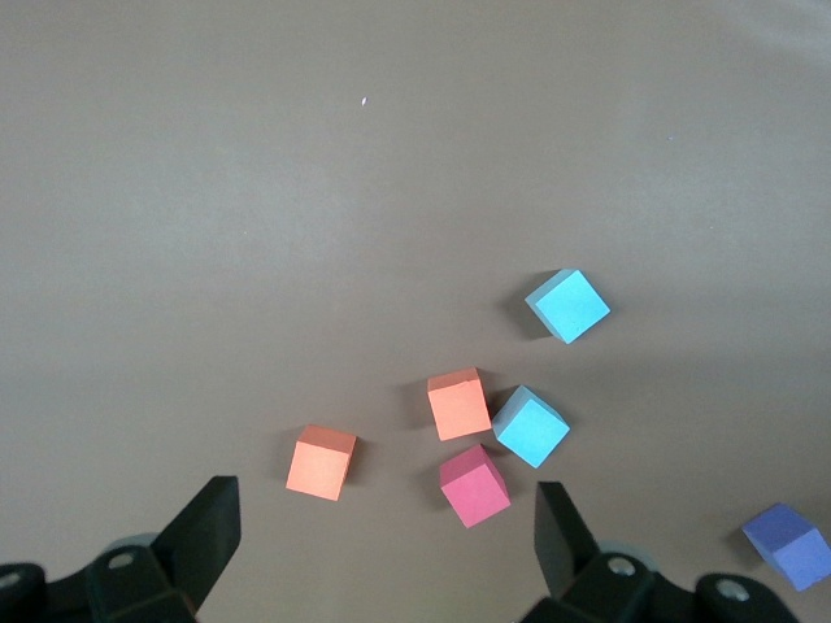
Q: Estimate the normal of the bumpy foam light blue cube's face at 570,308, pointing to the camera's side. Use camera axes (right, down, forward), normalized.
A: [-0.01, 0.12, -0.99]
